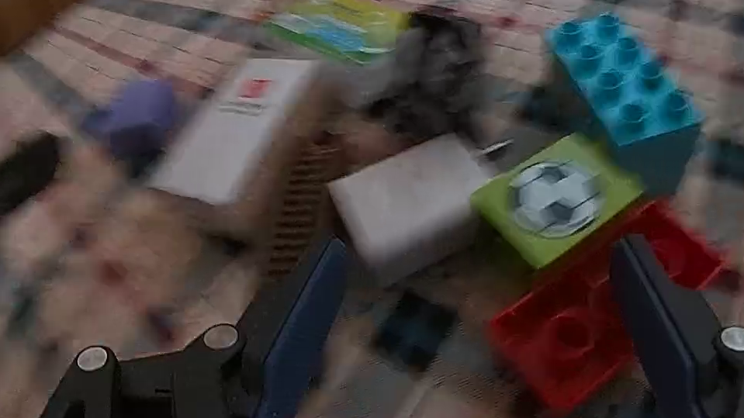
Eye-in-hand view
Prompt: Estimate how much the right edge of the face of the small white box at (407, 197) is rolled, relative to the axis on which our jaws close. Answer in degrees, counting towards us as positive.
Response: 3

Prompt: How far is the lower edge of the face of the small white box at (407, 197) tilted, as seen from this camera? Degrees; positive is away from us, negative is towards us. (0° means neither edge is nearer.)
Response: -35

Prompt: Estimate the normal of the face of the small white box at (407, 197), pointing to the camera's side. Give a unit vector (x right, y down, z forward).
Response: x=-0.21, y=-0.54, z=-0.81

